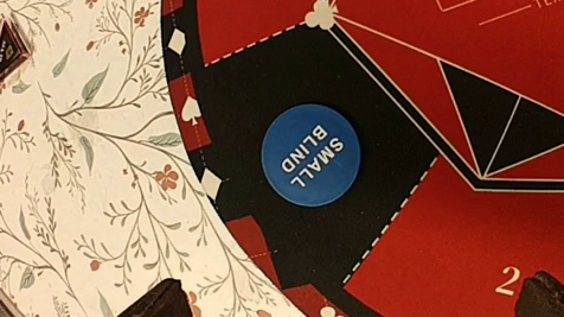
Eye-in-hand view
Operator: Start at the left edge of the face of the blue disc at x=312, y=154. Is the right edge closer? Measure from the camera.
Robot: Yes.
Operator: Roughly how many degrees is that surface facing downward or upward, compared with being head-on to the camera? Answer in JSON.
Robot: {"direction": "up", "degrees": 1}
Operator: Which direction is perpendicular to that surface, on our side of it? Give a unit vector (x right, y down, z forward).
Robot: (-0.36, -0.01, -0.93)
